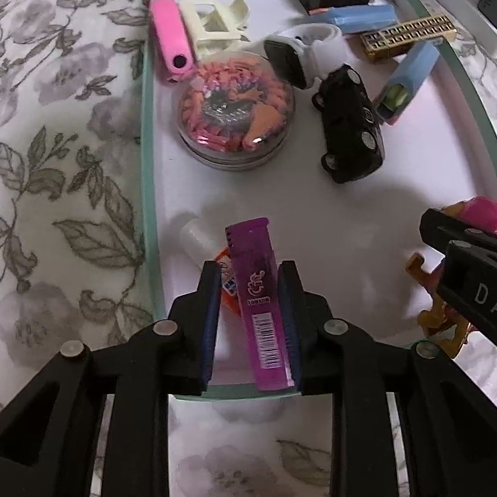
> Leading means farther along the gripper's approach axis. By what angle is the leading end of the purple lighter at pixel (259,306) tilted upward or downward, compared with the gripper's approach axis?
54° up
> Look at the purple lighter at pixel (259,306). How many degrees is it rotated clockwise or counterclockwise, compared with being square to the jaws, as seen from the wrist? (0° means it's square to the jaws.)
12° CCW
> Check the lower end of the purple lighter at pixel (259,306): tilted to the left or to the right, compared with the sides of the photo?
right
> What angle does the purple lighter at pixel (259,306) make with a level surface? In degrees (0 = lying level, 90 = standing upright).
2°
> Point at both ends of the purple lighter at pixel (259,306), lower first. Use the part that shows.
(275,391) and (244,220)
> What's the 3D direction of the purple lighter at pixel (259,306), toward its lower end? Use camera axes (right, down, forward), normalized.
x=0.17, y=0.97, z=-0.16
